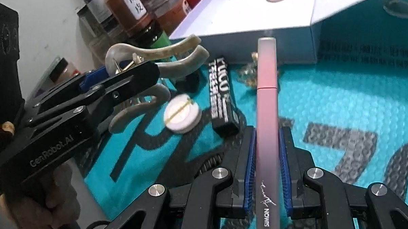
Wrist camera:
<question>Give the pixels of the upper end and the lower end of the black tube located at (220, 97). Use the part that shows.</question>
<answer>(216, 58) and (226, 136)</answer>
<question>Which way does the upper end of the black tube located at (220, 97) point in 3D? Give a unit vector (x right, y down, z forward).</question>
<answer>(-0.05, -0.79, 0.61)</answer>
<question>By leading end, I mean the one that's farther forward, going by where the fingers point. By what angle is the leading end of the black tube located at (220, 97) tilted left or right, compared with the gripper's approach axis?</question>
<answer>Left by 17 degrees</answer>
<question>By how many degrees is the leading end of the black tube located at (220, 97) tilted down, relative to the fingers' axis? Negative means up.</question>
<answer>-29</answer>
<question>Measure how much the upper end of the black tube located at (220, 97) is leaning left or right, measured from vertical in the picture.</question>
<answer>Left by 8 degrees</answer>
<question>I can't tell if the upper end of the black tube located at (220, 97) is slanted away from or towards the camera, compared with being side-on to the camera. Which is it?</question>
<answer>Away</answer>
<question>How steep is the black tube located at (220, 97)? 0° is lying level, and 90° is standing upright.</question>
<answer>1 degree</answer>
